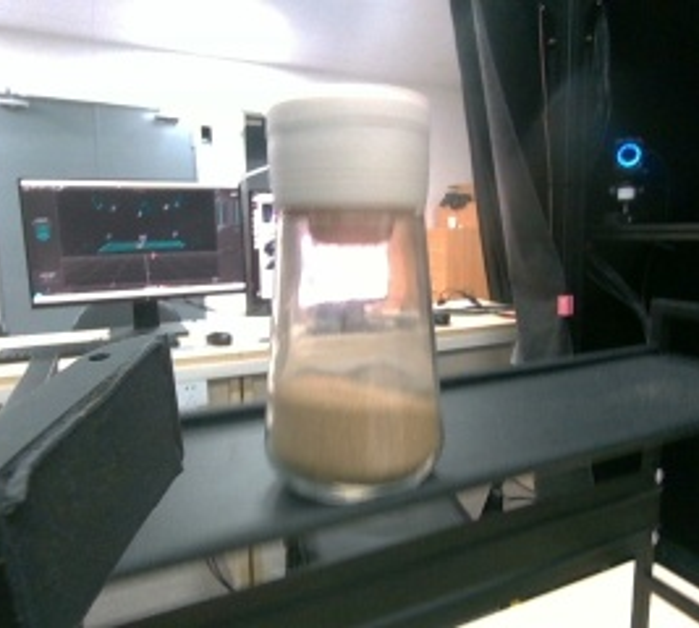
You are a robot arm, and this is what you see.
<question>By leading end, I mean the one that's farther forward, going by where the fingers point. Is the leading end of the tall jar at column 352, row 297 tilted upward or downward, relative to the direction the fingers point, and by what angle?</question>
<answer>73 degrees upward</answer>
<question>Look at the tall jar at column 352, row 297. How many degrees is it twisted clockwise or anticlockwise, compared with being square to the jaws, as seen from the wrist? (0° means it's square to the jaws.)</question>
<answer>2 degrees clockwise</answer>
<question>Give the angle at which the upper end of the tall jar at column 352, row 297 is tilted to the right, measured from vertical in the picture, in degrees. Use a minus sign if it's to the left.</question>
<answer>1</answer>
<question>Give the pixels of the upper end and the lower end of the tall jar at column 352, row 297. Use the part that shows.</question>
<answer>column 357, row 86 and column 347, row 503</answer>
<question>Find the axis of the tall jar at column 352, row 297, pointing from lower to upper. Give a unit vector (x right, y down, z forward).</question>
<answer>x=0.03, y=-1.00, z=-0.01</answer>
